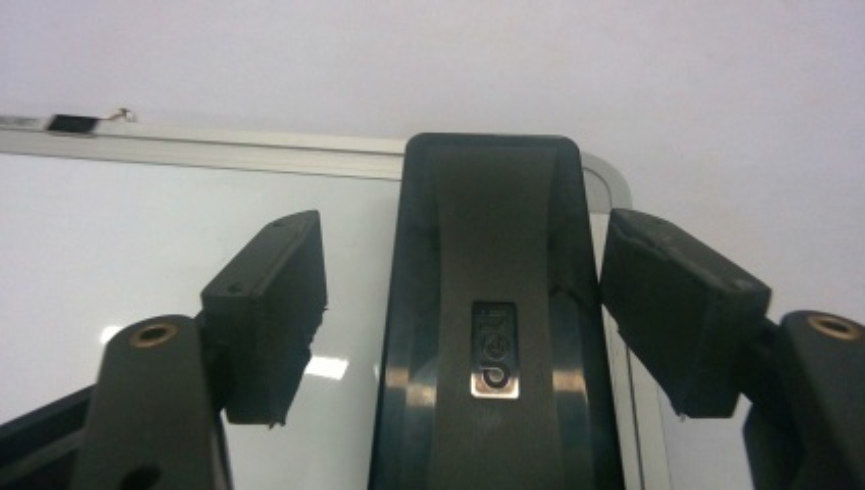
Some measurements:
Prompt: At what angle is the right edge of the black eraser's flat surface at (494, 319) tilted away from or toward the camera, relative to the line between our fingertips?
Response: 2 deg toward

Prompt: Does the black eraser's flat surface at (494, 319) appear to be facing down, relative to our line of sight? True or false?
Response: false

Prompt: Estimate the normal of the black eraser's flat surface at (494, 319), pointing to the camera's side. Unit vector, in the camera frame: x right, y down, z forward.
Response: [-0.03, -0.49, -0.87]

